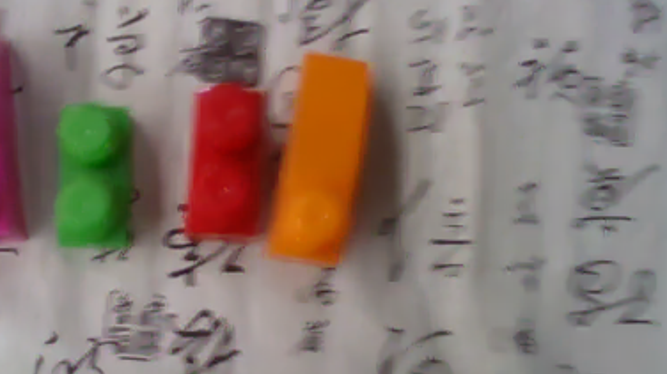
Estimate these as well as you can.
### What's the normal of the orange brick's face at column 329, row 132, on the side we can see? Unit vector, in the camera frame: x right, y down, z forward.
x=0.24, y=-0.39, z=-0.89

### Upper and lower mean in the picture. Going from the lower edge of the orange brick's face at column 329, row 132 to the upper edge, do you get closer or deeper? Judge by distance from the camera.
Deeper.

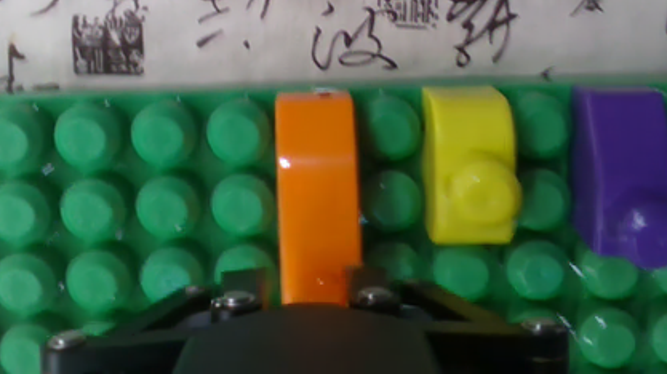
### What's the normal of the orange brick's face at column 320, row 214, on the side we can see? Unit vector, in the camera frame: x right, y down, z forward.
x=-0.01, y=0.10, z=-0.99

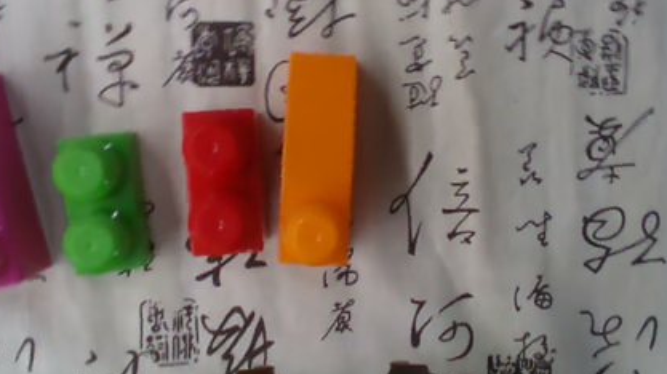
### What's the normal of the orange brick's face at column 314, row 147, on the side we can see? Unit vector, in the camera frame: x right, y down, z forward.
x=0.06, y=-0.18, z=-0.98

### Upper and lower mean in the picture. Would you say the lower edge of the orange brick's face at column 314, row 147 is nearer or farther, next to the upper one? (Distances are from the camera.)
Nearer.

